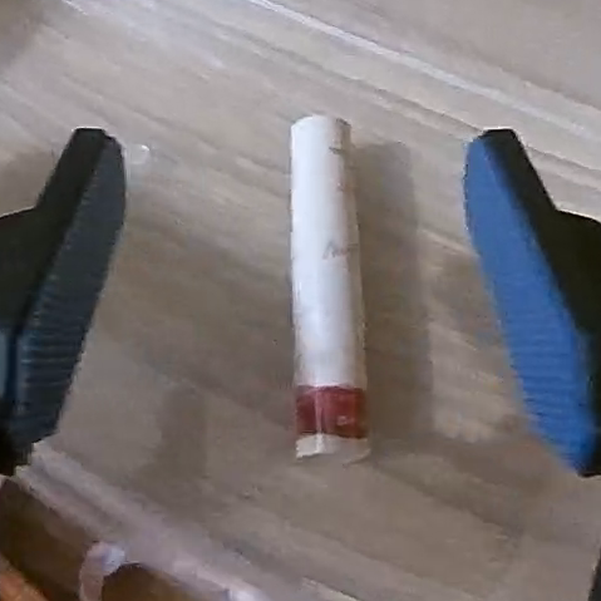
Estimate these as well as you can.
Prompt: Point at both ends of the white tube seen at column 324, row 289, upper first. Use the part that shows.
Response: column 315, row 115 and column 332, row 461

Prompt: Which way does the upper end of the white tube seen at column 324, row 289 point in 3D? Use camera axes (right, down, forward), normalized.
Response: x=-0.03, y=-0.95, z=0.31

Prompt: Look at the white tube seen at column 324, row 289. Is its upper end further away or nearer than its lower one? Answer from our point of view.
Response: Further away.

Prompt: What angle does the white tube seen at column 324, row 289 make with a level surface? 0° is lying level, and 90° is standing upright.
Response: 1°.

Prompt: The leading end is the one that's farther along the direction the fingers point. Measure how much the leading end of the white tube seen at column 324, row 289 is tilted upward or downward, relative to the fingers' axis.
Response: Up by 32°.

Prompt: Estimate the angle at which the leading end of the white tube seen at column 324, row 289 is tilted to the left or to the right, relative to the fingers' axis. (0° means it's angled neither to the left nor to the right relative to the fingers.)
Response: Left by 2°.

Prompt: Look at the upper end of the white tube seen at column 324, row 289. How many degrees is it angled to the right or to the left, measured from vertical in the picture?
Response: Left by 3°.

